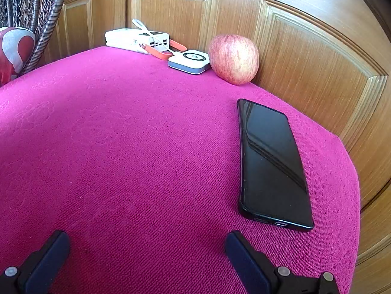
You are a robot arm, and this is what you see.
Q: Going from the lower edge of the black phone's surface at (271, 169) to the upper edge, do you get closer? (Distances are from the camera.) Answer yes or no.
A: No.
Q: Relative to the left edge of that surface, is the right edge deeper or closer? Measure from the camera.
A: Deeper.
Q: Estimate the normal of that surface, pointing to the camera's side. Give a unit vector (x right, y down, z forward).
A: x=0.17, y=-0.70, z=-0.69
